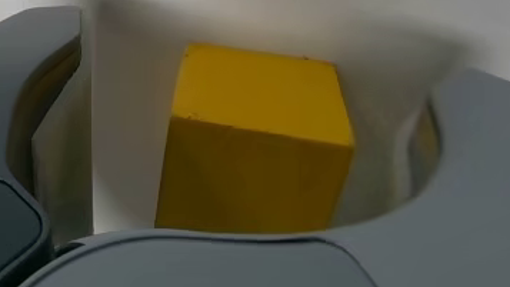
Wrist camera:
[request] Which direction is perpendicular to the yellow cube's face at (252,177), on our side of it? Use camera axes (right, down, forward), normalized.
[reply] (0.08, 0.48, -0.88)
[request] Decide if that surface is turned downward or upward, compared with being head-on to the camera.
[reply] Down
